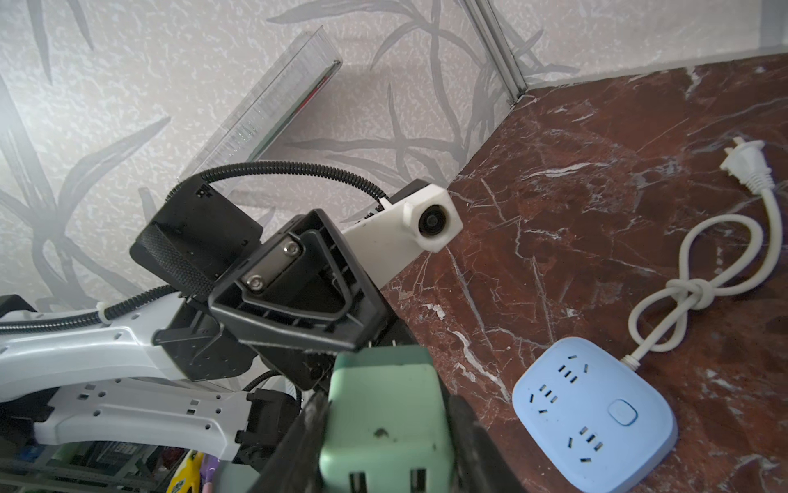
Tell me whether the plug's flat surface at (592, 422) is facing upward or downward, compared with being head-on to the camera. upward
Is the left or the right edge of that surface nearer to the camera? the right edge
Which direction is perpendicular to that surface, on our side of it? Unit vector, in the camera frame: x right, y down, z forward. [-0.64, -0.57, -0.51]
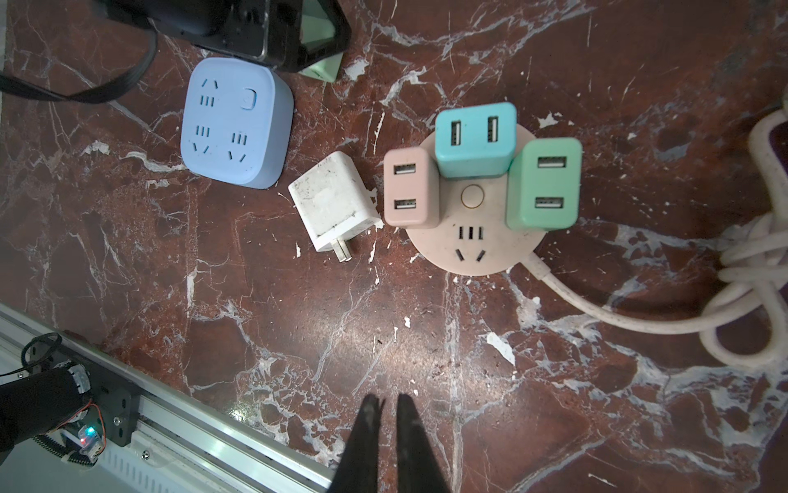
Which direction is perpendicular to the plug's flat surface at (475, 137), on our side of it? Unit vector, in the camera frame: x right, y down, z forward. [-0.28, 0.00, -0.96]
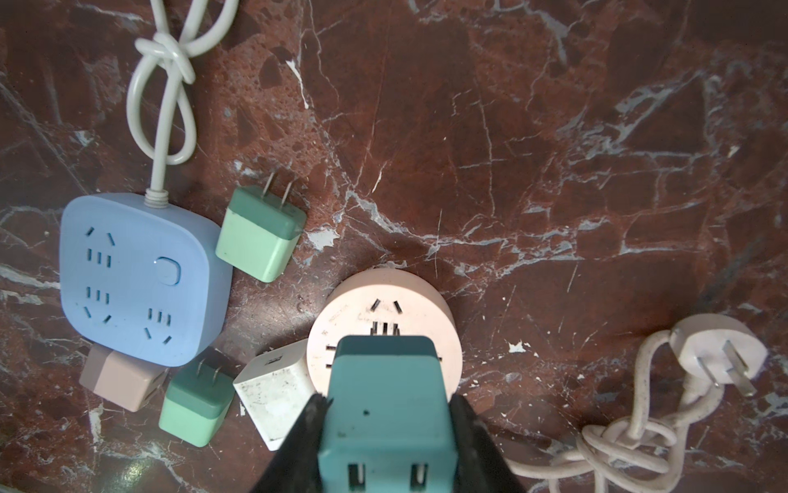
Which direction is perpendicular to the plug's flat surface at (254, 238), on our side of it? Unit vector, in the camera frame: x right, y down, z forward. [-0.04, 0.28, -0.96]
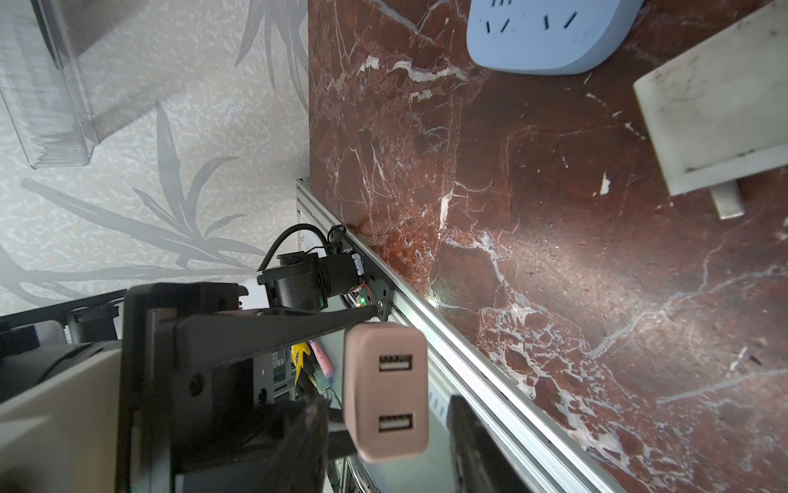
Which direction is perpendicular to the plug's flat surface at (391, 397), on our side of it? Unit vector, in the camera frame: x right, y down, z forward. [0.22, -0.17, -0.96]
